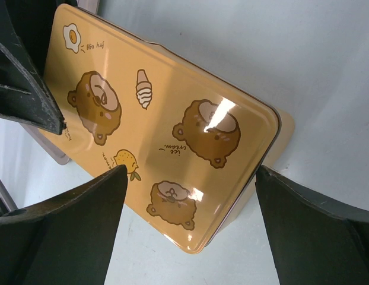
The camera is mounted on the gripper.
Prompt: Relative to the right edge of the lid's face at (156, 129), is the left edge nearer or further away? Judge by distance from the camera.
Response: Further away

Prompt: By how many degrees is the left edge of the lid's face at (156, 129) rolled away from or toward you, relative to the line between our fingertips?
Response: Away from me by 26 degrees

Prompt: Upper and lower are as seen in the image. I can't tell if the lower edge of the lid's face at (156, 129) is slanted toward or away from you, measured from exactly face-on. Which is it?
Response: Away from me

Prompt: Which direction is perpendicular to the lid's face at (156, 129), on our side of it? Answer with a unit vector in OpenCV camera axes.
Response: [-0.48, 0.22, -0.85]

